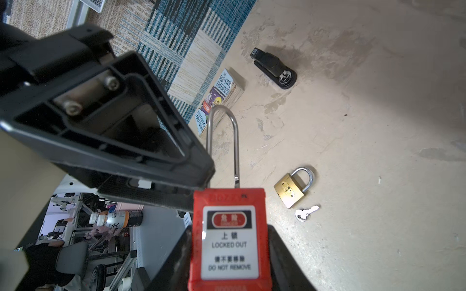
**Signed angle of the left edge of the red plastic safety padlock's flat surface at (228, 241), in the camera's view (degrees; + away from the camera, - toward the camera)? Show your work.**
Normal (right, down, forward): [0.04, -0.31, -0.95]
Result: -1

